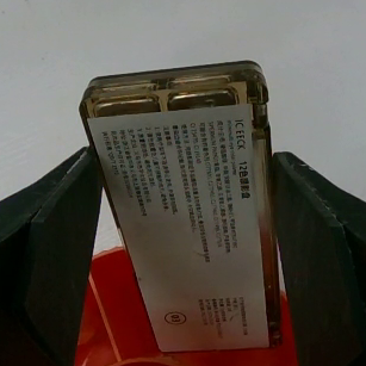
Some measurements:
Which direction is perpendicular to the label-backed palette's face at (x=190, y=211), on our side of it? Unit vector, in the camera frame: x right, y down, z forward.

(-0.08, 0.64, -0.77)

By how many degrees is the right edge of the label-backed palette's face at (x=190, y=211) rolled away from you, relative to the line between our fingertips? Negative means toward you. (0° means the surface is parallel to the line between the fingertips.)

-4

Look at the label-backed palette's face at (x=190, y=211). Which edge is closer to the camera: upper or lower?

The upper edge.

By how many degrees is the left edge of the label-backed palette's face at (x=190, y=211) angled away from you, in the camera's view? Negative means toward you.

6

